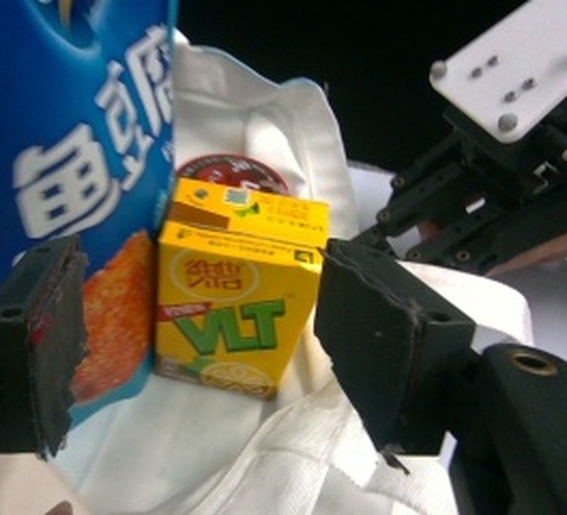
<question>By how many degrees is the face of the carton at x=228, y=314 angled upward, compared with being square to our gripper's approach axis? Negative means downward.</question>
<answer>-29</answer>
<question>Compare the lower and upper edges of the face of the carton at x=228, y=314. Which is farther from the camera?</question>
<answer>the lower edge</answer>
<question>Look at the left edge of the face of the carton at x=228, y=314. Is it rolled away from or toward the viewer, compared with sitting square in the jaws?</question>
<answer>away from the viewer</answer>
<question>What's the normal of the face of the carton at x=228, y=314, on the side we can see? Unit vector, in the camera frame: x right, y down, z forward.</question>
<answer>x=-0.06, y=0.70, z=-0.71</answer>
